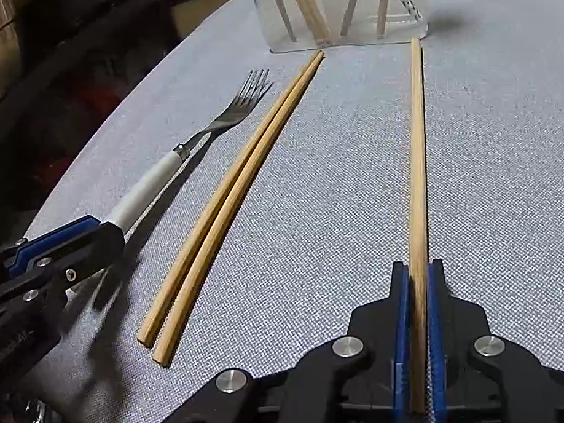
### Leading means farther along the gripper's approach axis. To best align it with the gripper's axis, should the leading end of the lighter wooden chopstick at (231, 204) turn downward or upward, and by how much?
Turn it 30° down

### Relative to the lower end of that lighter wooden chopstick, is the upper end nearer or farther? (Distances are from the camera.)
Farther

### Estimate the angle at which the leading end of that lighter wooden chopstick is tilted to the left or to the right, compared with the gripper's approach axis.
7° right

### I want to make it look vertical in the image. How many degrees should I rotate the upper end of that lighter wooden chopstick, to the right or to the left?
Turn it 28° left

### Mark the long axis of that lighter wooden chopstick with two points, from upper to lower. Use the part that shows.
(323, 53) and (159, 364)

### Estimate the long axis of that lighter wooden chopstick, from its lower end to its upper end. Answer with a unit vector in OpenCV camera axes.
x=0.34, y=-0.76, z=0.56

